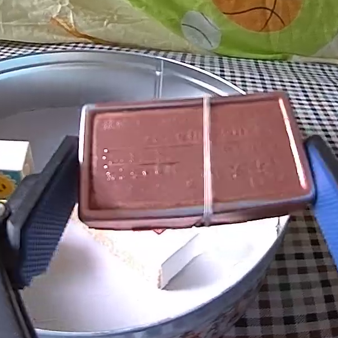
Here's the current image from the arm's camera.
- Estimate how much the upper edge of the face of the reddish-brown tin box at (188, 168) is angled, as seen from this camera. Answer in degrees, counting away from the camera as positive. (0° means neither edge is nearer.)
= 21
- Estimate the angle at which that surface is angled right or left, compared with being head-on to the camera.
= 2 deg left
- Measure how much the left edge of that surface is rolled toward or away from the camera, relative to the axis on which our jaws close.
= 2 deg away from the camera
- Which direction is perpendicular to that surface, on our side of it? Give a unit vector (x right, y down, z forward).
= [-0.07, -0.35, -0.93]
